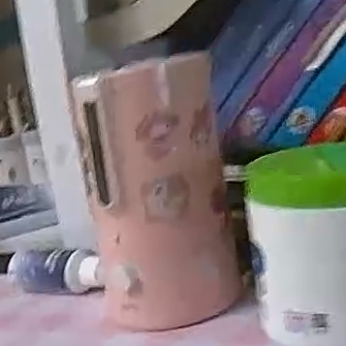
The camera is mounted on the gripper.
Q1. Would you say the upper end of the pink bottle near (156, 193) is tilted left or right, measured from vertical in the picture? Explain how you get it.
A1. Ends: upper (138, 61); lower (178, 327)
Result: left

